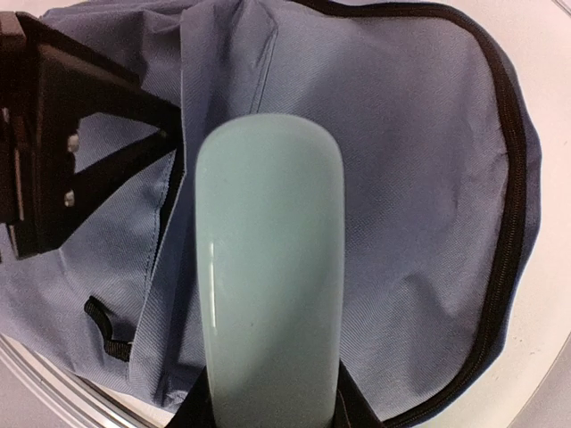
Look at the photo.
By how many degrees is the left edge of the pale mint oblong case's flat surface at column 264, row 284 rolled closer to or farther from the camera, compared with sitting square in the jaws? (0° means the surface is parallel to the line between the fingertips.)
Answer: Closer by 2°.
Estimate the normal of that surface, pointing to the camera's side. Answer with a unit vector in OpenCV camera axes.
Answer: [0.05, 0.01, -1.00]
